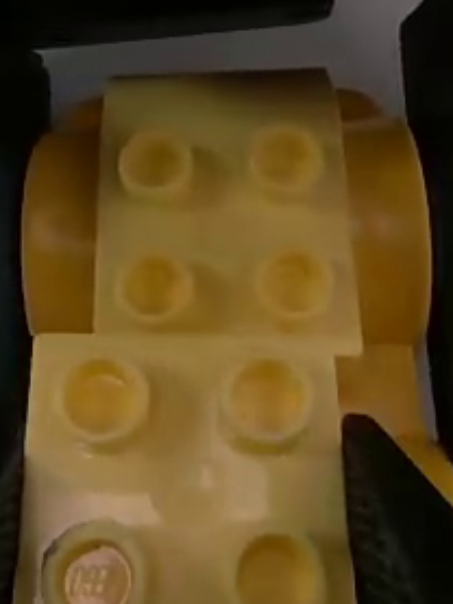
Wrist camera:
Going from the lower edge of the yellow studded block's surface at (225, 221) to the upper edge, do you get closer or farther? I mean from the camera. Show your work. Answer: Normal (right, down, forward): x=0.04, y=-0.31, z=-0.95
Result: Farther.
